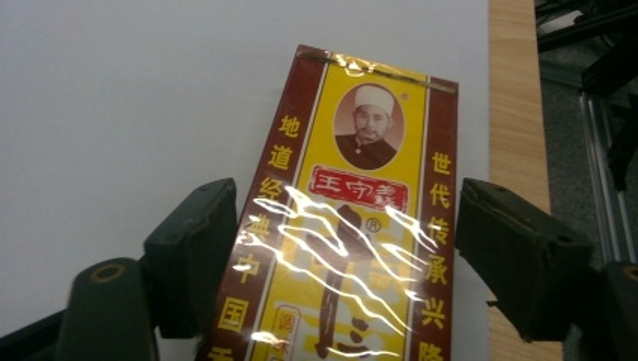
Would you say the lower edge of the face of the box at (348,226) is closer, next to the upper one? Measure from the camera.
yes
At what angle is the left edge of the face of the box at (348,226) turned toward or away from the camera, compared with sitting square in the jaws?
6° toward
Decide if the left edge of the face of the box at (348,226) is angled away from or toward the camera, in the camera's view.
toward
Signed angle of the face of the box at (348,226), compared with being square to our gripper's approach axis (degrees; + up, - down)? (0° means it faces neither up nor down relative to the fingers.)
42
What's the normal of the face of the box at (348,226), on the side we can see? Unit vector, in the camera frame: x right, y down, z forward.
(0.11, -0.40, -0.91)
